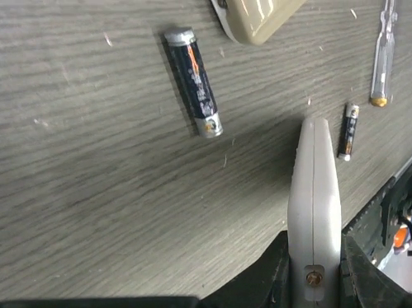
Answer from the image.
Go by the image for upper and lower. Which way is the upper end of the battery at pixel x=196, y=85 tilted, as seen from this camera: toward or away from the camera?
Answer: toward
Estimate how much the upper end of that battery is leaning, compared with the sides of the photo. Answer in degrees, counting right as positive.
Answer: -19
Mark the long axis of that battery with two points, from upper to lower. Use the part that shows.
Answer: x=176, y=27 and x=214, y=137
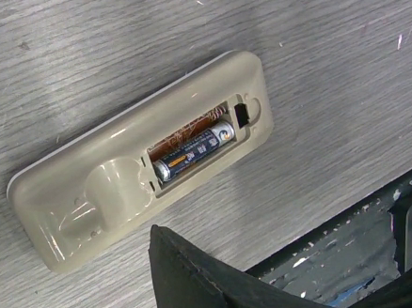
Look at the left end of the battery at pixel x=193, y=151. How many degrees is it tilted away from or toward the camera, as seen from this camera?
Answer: toward by 30 degrees
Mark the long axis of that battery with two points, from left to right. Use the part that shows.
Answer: x=156, y=174 and x=232, y=125
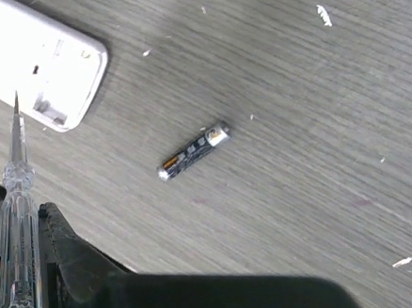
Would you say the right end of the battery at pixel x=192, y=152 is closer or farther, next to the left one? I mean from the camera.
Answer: closer
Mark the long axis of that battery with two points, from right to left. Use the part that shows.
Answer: x=228, y=126 and x=159, y=177
